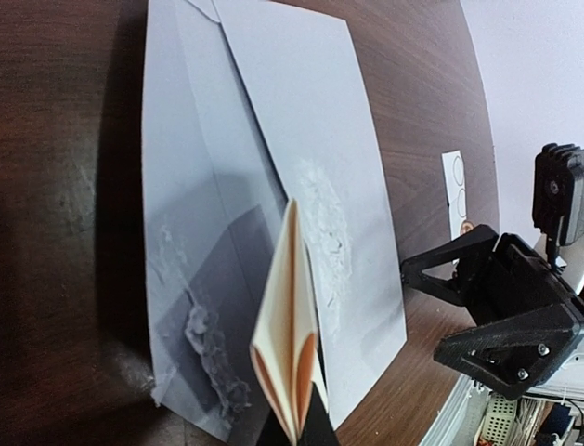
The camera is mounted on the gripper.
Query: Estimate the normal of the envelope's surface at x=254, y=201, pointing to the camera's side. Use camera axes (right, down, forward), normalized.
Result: (0.69, -0.03, -0.73)
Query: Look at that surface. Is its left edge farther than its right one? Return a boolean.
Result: False
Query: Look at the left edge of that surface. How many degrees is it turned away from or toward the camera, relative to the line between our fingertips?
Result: Toward by 44°
